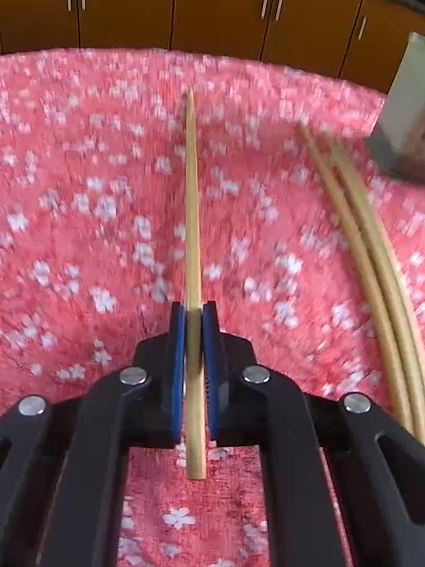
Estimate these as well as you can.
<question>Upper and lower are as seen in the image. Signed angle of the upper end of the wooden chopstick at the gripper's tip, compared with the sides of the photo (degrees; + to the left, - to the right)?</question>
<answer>1</answer>
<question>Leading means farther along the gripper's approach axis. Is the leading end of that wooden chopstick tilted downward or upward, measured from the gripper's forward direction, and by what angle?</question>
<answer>34° up.</answer>
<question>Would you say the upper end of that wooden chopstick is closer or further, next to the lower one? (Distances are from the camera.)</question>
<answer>Further.</answer>
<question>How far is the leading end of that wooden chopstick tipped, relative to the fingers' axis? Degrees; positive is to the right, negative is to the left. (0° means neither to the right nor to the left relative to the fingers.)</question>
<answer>-1</answer>
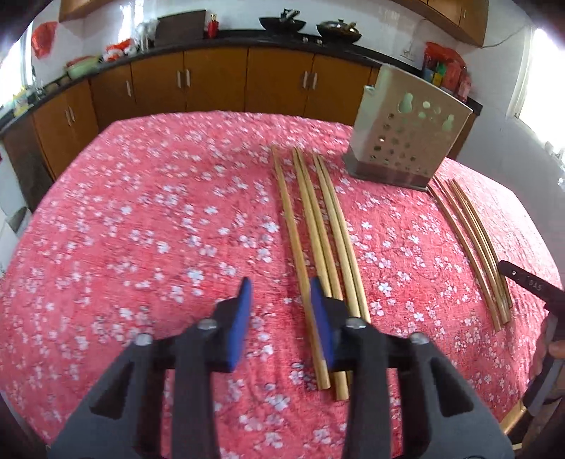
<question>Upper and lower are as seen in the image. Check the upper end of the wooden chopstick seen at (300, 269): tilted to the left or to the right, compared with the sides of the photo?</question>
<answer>Left.</answer>
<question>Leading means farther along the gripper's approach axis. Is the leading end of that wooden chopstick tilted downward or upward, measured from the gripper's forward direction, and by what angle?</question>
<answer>36° up.</answer>
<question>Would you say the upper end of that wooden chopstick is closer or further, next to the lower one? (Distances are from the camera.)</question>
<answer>Further.</answer>
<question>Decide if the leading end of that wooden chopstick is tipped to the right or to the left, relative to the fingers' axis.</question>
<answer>Left.</answer>
